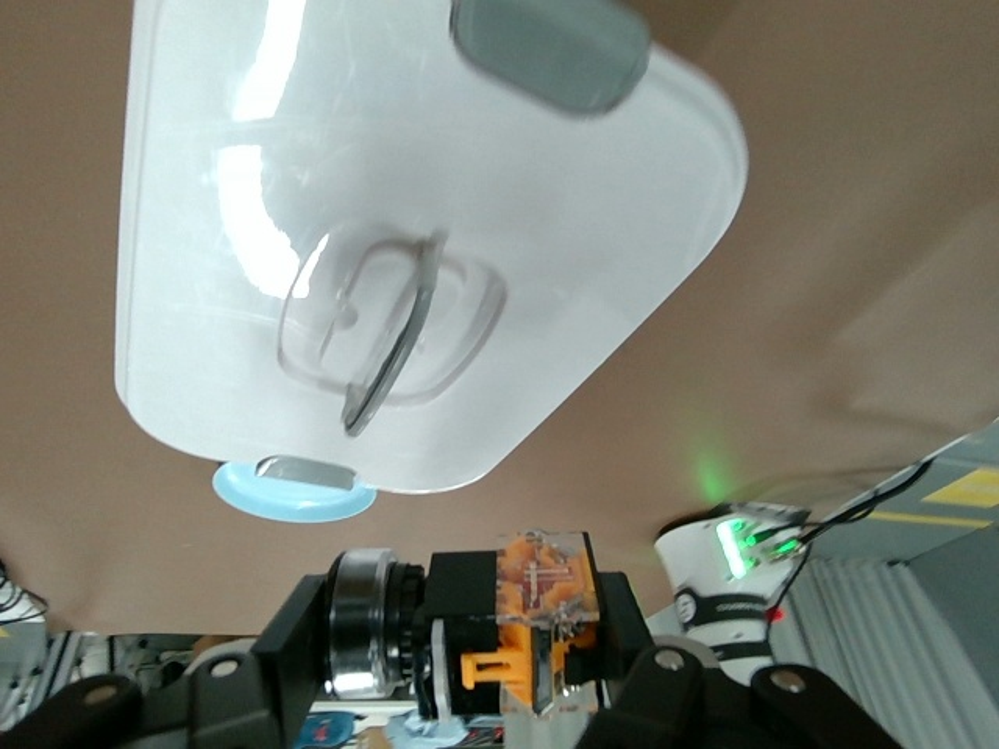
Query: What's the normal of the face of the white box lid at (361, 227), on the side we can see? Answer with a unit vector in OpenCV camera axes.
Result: (0.06, 0.80, -0.60)
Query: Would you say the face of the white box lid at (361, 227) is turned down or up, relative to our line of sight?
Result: Down.
